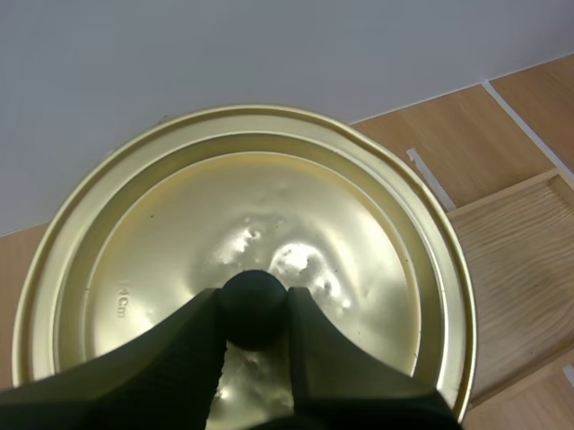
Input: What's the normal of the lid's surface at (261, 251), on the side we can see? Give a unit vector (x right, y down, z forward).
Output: (0.02, -0.24, -0.97)
